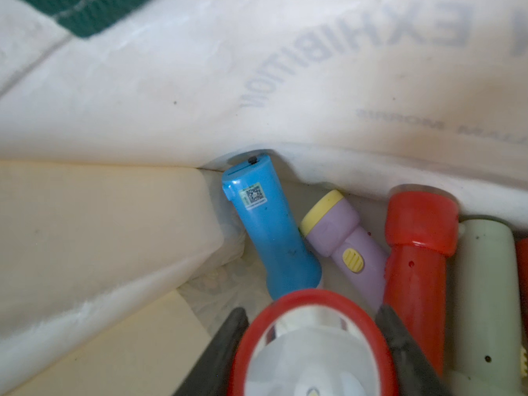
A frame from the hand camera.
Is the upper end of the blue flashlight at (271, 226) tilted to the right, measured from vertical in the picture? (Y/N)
N
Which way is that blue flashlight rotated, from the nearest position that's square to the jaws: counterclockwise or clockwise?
Counterclockwise
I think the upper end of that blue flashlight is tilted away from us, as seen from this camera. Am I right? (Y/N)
N
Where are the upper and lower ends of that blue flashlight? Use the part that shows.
(245, 159) and (298, 297)
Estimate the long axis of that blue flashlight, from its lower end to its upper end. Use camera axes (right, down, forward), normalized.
x=-0.34, y=-0.84, z=-0.42
